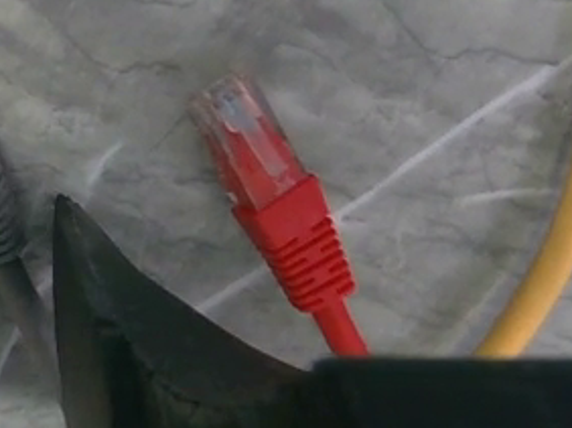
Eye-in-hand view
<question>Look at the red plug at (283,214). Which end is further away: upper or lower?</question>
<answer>the lower end</answer>
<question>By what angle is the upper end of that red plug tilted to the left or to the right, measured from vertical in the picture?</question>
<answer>27 degrees to the left</answer>
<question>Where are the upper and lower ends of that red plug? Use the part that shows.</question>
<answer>(216,82) and (356,357)</answer>
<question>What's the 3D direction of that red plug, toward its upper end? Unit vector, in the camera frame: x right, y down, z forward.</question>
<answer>[-0.39, -0.82, -0.41]</answer>
